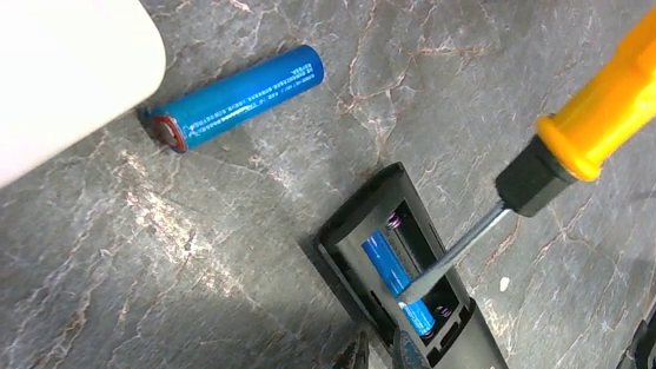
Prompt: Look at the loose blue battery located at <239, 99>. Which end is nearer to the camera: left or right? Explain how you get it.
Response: Ends: right <321, 60>; left <153, 140>
Axis, left to right (right, down, forward): [0.71, -0.47, 0.52]
Result: the left end

